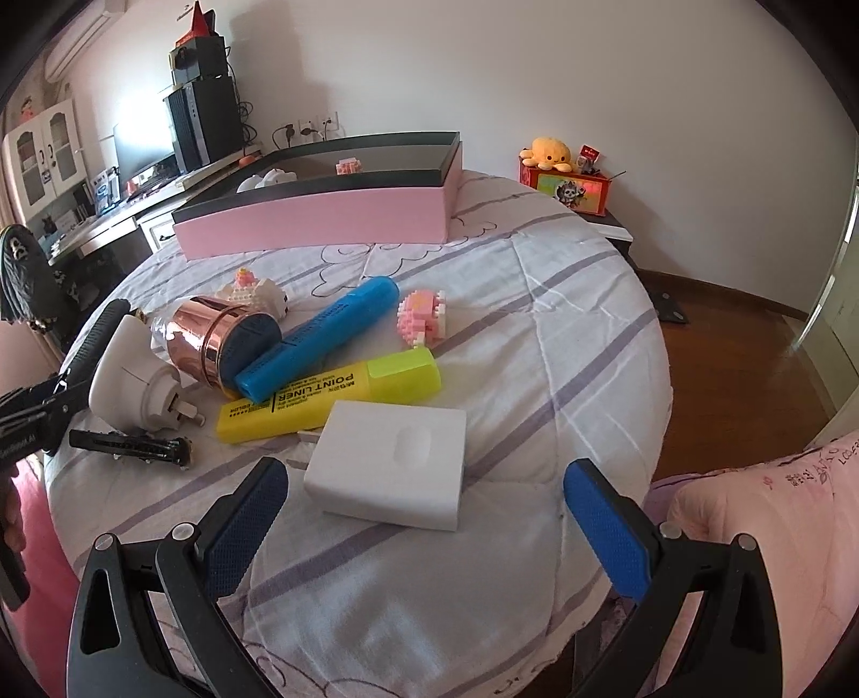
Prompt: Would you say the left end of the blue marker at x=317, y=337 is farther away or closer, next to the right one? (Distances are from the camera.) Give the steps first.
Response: Ends: left x=241, y=394; right x=396, y=283
Axis, right to left (right, down, forward): x=-0.56, y=0.53, z=-0.64
Result: closer

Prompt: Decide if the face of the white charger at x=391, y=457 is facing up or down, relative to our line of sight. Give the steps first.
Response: Normal (right, down, forward): x=-0.05, y=-0.70, z=-0.71
Result: up

